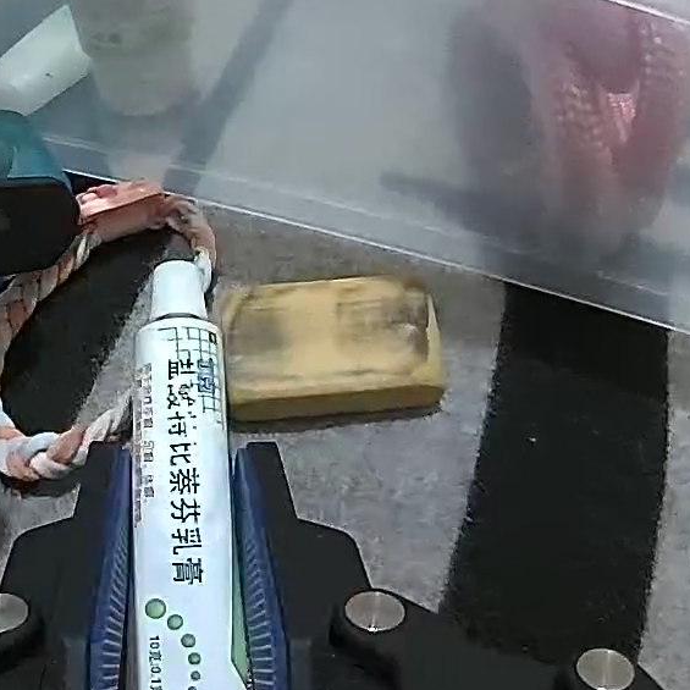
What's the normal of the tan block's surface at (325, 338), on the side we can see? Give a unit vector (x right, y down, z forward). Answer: x=0.07, y=-0.49, z=-0.87
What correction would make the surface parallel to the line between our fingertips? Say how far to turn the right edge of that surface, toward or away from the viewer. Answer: Turn it away from the viewer by 8°
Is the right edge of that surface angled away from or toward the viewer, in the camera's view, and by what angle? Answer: Away by 3°
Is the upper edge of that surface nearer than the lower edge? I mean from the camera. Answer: No
